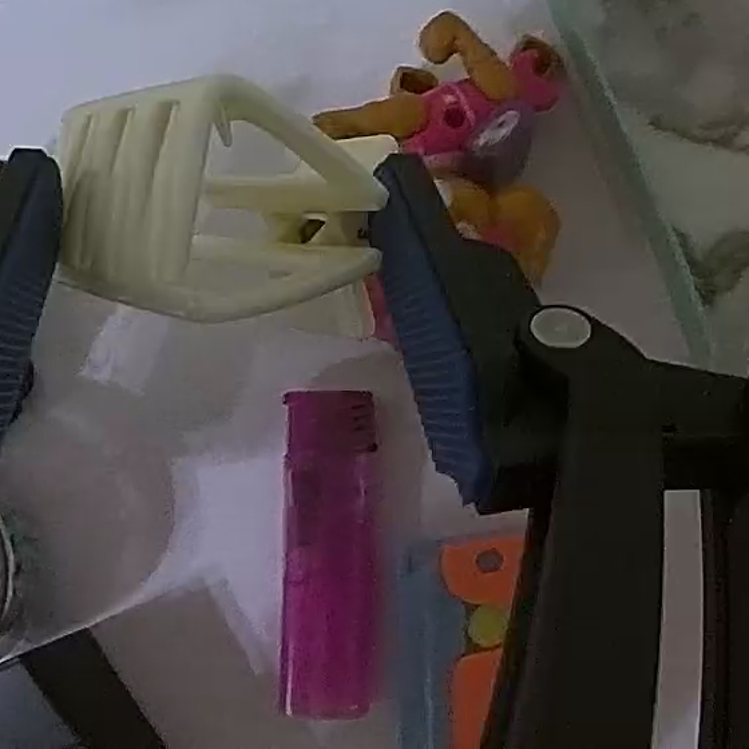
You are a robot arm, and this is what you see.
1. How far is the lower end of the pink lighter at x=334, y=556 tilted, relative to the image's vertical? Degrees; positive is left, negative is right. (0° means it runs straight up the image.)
0
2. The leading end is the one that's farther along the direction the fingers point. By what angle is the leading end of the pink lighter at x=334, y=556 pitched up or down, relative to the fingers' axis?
Up by 40°
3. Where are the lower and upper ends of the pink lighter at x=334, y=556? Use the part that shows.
x=331, y=719 and x=332, y=389
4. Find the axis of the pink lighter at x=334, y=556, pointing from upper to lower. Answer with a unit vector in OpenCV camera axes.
x=0.05, y=0.99, z=-0.09
